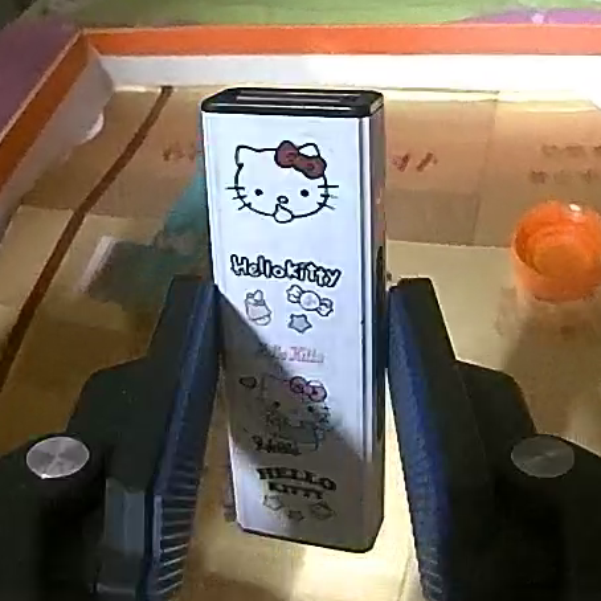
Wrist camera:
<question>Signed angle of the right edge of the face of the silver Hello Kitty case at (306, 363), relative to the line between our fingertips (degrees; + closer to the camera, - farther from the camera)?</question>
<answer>17</answer>
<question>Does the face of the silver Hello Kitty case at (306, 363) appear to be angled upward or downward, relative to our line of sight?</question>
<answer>Down.</answer>
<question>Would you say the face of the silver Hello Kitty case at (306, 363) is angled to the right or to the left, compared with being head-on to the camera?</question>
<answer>Left.</answer>
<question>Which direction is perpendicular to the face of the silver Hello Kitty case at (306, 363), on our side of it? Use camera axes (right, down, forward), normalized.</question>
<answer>x=-0.30, y=0.29, z=-0.91</answer>
